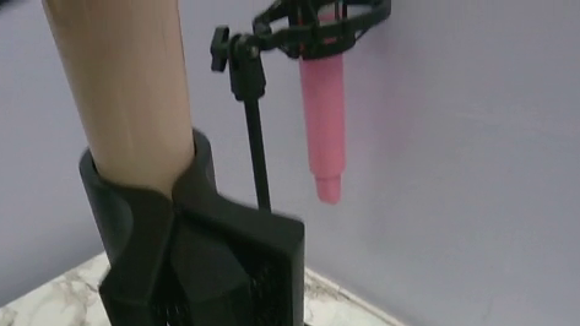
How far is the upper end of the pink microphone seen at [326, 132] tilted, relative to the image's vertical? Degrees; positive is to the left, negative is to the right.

4

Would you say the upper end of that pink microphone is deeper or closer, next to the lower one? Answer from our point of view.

Closer.

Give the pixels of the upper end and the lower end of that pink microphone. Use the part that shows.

[321, 56] and [330, 203]

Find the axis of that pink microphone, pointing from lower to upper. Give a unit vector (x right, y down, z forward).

(-0.12, -0.85, -0.51)

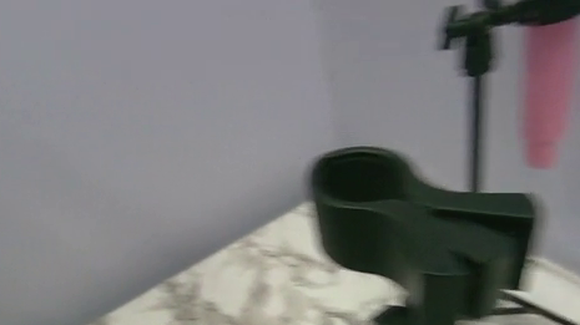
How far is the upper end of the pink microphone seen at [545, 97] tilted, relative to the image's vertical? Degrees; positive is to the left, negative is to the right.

-1

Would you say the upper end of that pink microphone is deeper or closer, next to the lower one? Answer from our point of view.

Closer.

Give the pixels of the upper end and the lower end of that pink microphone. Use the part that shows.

[547, 20] and [543, 168]

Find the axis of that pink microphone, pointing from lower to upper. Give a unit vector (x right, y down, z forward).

(-0.34, -0.78, -0.53)

